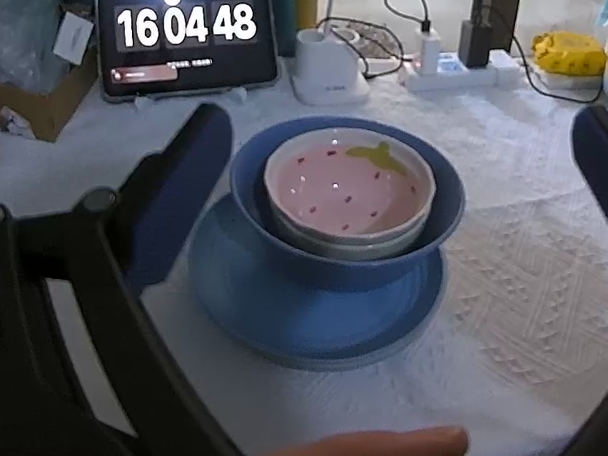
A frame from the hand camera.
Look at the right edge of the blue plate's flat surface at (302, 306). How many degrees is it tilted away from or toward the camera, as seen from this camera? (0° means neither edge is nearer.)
4 degrees toward the camera

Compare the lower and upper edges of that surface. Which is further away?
the upper edge

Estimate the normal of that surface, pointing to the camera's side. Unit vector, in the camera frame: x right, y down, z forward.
[-0.04, -0.70, -0.71]

